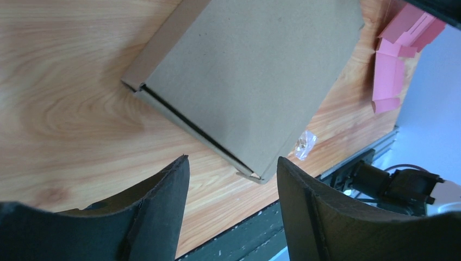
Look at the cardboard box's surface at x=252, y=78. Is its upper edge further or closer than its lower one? Closer
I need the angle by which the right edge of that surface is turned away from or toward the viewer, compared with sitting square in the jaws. 38° away from the viewer
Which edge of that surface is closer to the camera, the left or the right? The left edge
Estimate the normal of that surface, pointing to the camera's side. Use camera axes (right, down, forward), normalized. (0.61, 0.29, -0.74)
